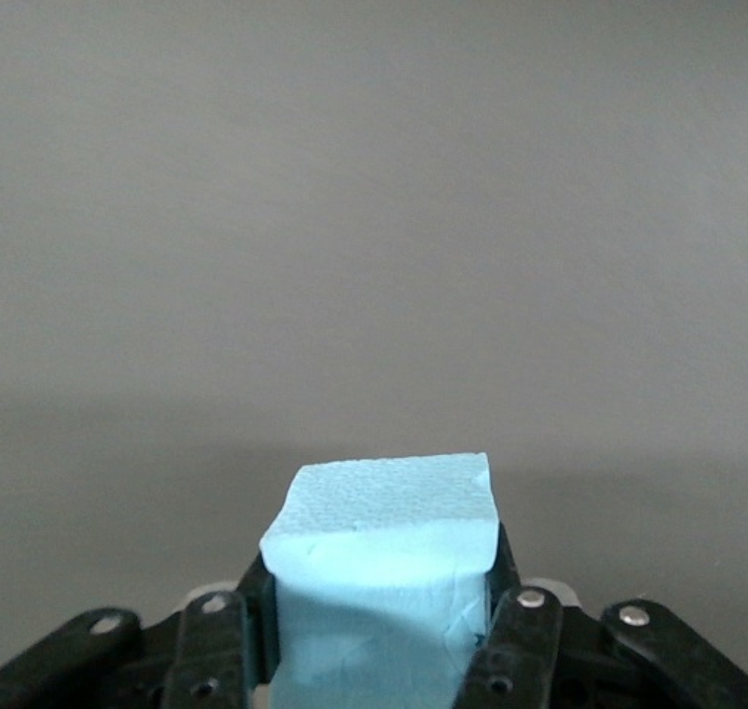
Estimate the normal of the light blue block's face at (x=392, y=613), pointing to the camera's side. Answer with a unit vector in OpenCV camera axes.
(-0.12, 0.06, -0.99)
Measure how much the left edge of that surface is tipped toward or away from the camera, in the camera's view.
5 degrees away from the camera
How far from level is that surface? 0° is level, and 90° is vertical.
2 degrees
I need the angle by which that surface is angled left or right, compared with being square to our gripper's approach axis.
2 degrees left
